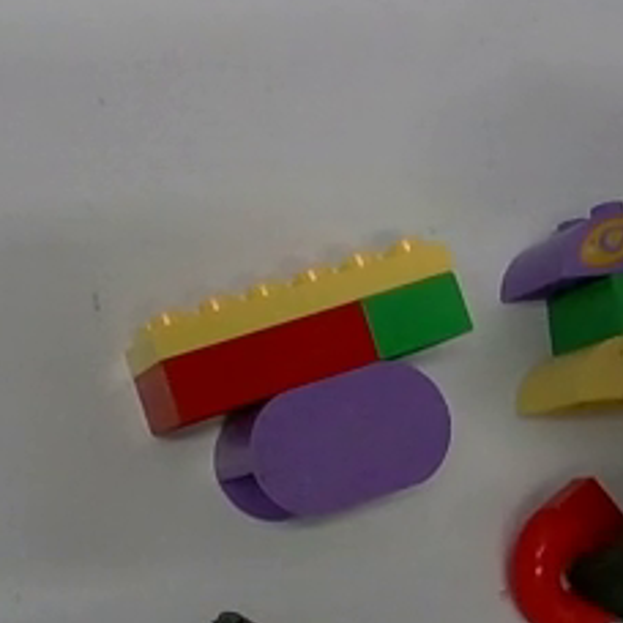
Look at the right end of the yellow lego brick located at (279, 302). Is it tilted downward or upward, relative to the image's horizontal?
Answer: up
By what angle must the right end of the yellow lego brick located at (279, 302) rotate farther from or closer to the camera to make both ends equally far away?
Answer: turn it 24° closer to the camera
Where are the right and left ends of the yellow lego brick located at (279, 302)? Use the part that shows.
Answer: (450, 251) and (124, 349)
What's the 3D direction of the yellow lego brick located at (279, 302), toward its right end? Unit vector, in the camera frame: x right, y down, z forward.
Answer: [0.87, -0.25, 0.42]
